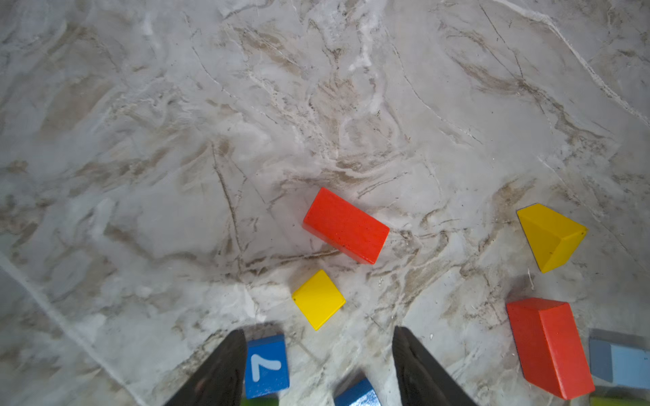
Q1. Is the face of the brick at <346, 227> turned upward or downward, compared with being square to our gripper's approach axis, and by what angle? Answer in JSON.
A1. {"direction": "up", "degrees": 37}

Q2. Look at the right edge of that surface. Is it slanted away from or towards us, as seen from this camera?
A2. away

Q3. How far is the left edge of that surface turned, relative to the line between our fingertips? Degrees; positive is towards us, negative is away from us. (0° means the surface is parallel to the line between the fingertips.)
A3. 6

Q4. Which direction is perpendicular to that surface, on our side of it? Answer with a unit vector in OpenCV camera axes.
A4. x=0.13, y=-0.22, z=-0.97

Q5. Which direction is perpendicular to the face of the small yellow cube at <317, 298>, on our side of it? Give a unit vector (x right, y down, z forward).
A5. x=0.14, y=-0.22, z=-0.97

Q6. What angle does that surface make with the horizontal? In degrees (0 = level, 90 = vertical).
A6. 0 degrees

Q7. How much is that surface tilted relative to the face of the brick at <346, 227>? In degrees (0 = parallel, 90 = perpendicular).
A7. 0 degrees

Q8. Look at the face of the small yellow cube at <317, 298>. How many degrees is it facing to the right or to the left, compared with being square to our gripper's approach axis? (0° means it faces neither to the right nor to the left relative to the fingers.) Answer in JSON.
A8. {"direction": "right", "degrees": 8}

